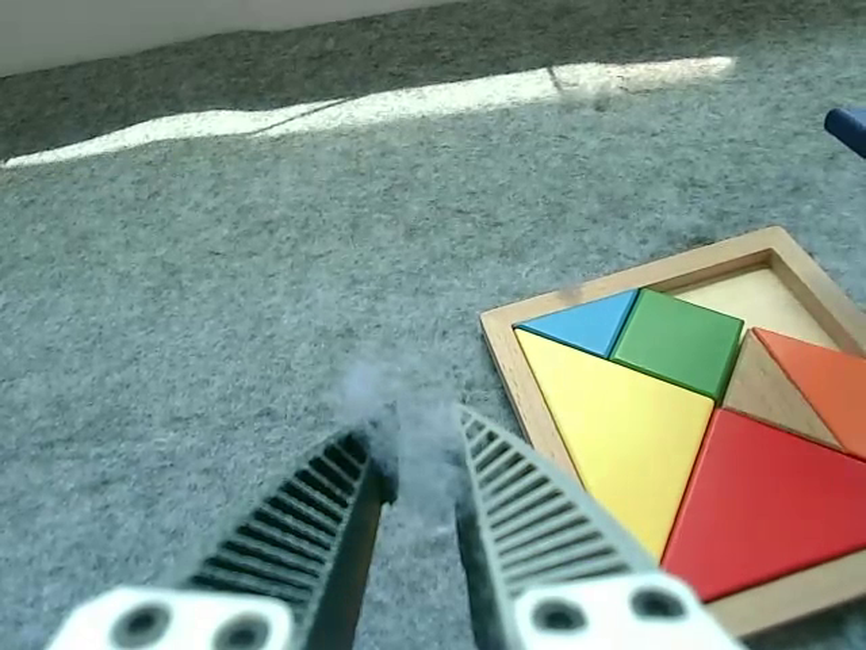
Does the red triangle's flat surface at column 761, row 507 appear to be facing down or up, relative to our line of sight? up
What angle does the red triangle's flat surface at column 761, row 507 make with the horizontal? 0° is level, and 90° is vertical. 1 degree
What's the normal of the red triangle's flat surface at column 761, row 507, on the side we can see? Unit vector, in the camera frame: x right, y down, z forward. x=-0.11, y=-0.60, z=-0.79
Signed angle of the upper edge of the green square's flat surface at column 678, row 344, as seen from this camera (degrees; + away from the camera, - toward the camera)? 37
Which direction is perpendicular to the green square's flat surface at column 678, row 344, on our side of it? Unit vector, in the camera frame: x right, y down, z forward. x=-0.12, y=-0.61, z=-0.78
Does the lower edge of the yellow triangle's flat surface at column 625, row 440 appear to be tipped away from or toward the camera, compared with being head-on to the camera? toward the camera
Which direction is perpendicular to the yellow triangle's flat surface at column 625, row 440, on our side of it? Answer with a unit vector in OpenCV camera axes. x=-0.13, y=-0.61, z=-0.78
